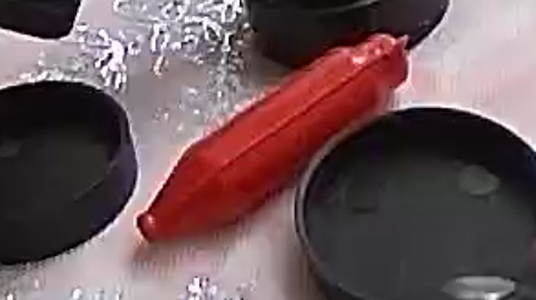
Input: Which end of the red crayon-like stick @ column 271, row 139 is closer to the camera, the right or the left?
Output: left
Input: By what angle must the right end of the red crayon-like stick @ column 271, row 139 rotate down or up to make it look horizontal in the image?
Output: turn it 37 degrees down
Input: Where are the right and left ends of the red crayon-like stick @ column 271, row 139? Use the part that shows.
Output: column 401, row 41 and column 144, row 237
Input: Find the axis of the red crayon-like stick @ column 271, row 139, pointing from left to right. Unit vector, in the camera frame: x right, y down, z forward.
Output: [0.78, -0.57, 0.26]
